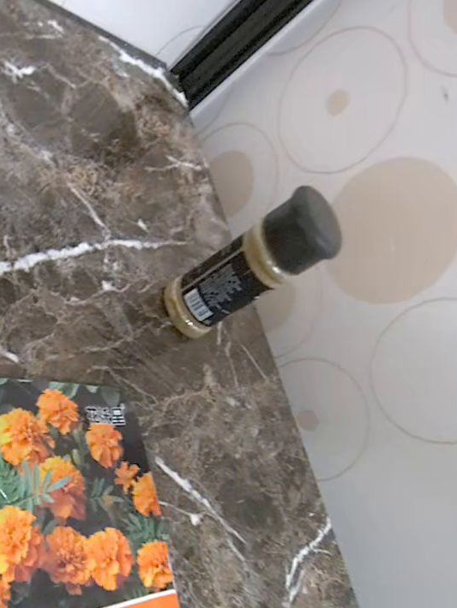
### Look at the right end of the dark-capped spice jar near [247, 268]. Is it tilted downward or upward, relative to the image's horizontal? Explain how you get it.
Ends: right [333, 209]; left [171, 321]
Result: Up

